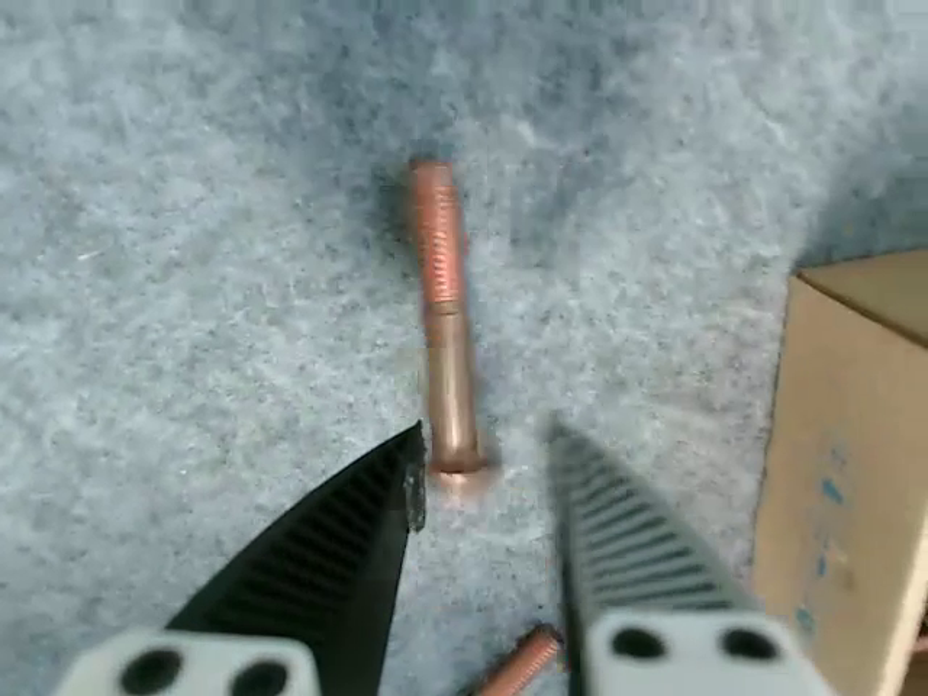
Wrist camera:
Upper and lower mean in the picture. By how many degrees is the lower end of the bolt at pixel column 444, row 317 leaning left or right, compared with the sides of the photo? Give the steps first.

Ends: lower column 458, row 474; upper column 431, row 157
Result: 5° right

